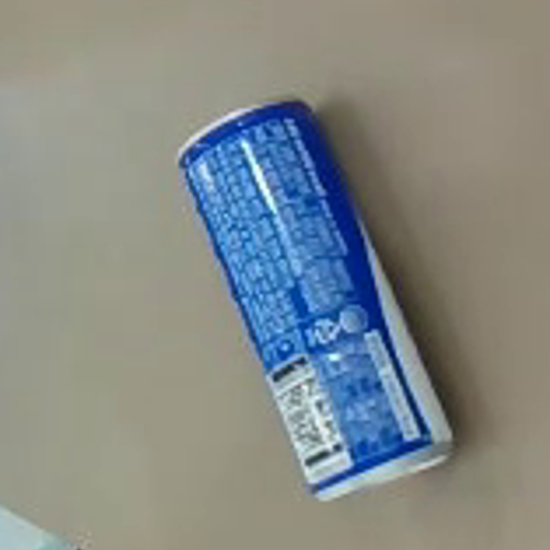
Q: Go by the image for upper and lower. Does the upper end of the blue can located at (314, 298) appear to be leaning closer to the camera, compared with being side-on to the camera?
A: No
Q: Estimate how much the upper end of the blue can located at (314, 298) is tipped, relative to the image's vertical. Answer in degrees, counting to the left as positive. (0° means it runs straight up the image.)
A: 22
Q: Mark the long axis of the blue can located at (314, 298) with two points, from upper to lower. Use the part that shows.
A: (236, 112) and (385, 486)
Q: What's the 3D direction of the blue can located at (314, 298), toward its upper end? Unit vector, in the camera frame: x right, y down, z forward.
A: (-0.36, -0.91, 0.21)
